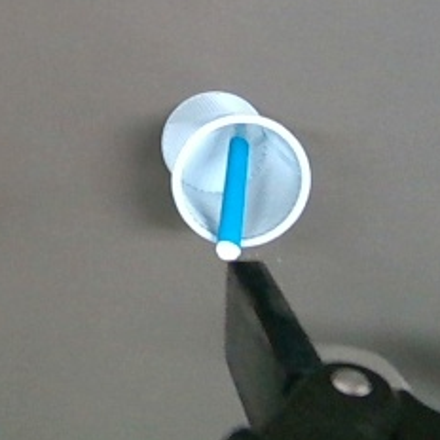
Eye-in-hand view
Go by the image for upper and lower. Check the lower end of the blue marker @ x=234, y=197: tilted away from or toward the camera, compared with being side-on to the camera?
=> Toward
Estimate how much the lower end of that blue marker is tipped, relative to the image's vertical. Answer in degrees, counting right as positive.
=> -6
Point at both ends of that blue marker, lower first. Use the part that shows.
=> x=227, y=260 and x=241, y=135
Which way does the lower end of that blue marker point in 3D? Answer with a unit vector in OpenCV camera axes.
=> x=-0.12, y=0.77, z=-0.62
